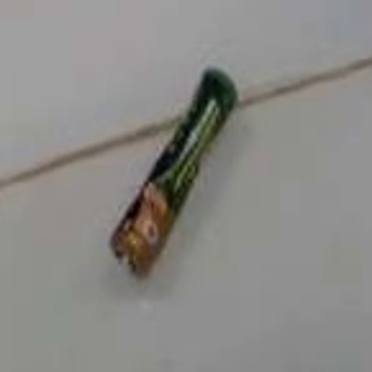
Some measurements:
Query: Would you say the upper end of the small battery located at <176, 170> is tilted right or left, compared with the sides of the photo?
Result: Right.
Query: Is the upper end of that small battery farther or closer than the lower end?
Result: Farther.
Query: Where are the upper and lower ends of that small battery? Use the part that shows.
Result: <226, 75> and <125, 266>
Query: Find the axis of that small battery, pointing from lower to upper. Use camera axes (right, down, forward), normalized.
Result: [0.52, -0.73, 0.45]
